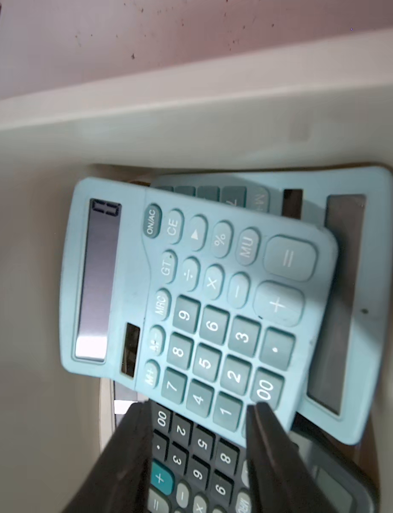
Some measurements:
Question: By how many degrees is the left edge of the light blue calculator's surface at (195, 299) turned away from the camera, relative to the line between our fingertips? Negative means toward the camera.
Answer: 25

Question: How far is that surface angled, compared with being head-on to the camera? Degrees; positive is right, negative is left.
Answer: -27

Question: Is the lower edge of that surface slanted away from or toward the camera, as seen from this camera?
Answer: away from the camera

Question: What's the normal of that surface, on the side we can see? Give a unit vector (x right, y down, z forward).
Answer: x=-0.45, y=0.10, z=-0.89

